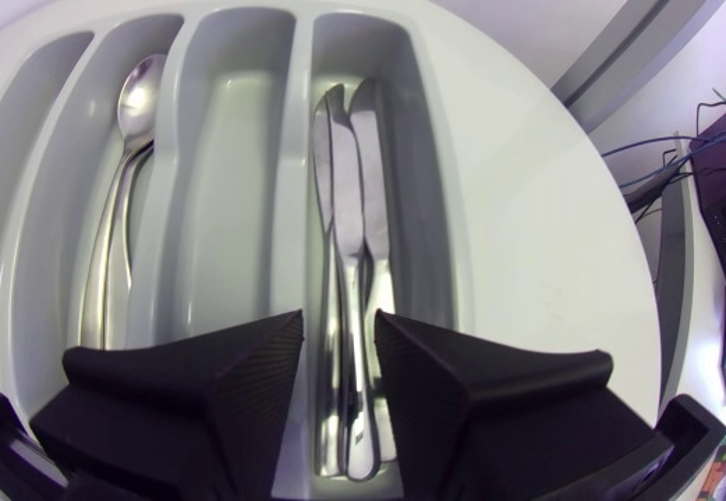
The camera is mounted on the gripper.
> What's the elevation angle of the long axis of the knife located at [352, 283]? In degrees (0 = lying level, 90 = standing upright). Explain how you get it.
Ends: lower [361, 479]; upper [340, 85]
Axis, upper to lower (right, down, forward): x=0.07, y=0.93, z=-0.35
Up: x=0.24, y=-0.29, z=-0.93
Result: 4°
